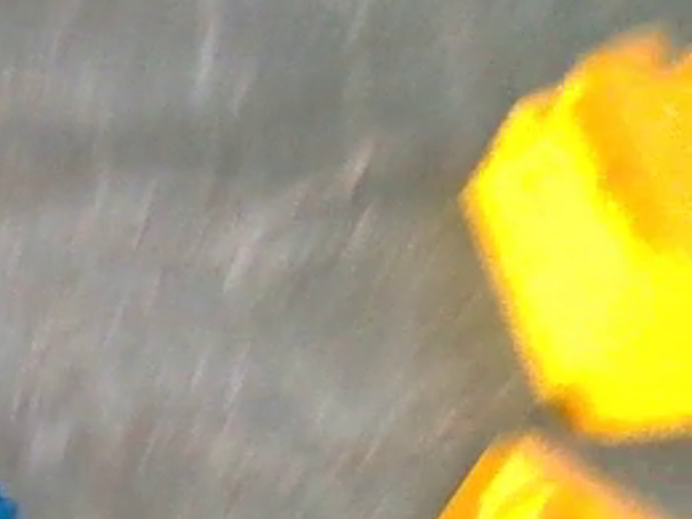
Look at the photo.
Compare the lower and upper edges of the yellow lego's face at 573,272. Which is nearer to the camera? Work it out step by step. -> Normal (right, down, forward): (-0.91, 0.25, -0.33)
Result: The upper edge
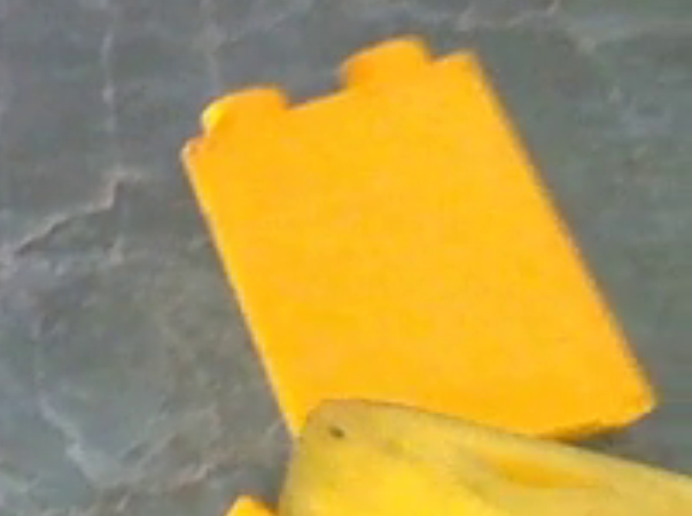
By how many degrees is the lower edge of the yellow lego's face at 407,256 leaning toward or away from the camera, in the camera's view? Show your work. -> Normal (right, down, forward): (-0.08, -0.17, -0.98)
Result: 10° toward the camera
